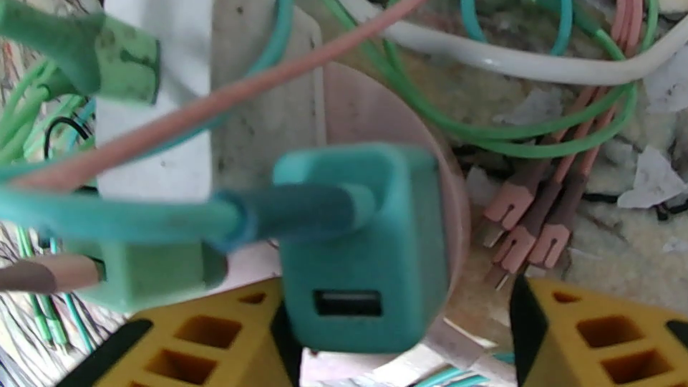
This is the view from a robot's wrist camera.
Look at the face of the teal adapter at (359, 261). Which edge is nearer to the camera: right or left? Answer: right
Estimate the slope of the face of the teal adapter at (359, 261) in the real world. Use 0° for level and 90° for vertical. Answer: 9°
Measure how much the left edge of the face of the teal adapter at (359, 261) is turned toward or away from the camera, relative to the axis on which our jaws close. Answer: 2° away
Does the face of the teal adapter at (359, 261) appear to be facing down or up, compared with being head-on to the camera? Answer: down
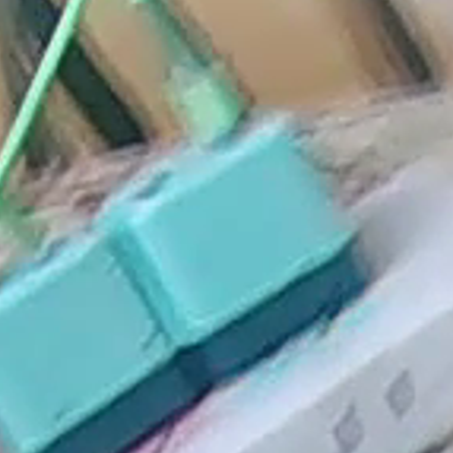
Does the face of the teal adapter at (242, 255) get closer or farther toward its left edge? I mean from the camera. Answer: closer
